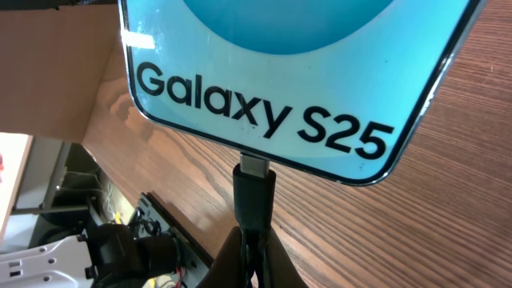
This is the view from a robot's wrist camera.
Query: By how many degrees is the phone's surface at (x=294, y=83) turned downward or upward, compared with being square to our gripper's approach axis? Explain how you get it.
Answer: Normal (right, down, forward): x=-0.30, y=0.42, z=-0.86
Fingers: x=0.00, y=-0.42, z=0.91
Result: 1 deg down.
